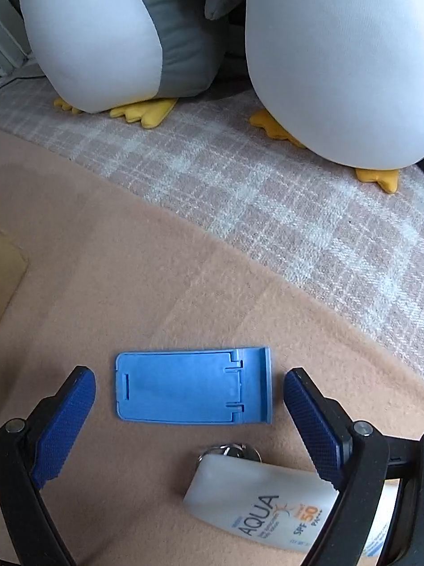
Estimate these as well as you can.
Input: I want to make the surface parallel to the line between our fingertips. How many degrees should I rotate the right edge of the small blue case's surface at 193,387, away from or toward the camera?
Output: turn it away from the camera by 12 degrees
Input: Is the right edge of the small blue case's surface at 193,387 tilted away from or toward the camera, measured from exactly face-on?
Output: toward the camera
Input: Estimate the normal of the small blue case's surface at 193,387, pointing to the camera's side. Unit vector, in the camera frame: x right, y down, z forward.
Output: [-0.13, -0.25, -0.96]
